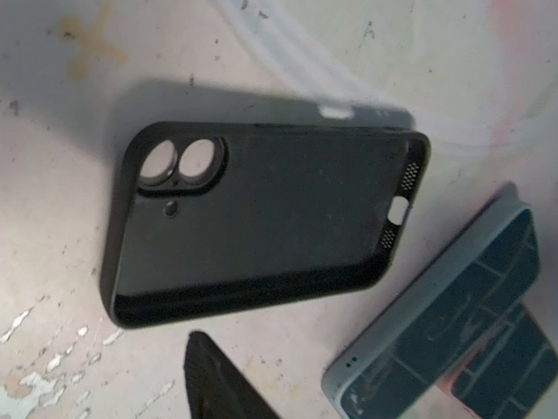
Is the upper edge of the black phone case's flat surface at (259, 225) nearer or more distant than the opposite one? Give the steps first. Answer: Normal (right, down, forward): x=0.71, y=0.40, z=-0.58
Result: Nearer
